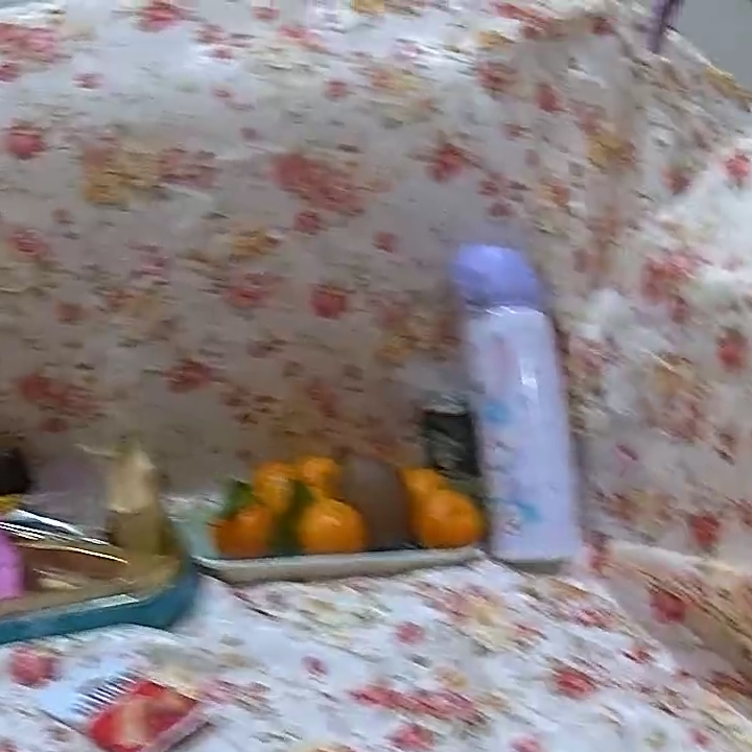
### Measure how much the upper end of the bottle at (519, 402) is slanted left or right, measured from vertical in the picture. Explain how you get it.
Ends: upper (489, 243); lower (532, 563)
Result: left by 8°

